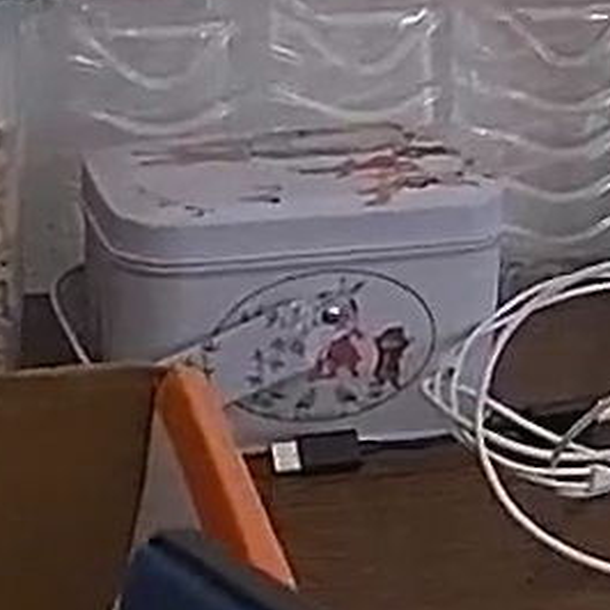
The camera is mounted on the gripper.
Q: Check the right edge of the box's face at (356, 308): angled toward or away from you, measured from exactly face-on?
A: Away.
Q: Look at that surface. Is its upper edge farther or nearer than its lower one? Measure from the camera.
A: Nearer.
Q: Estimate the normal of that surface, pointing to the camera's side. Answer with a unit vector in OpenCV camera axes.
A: (0.32, 0.18, -0.93)
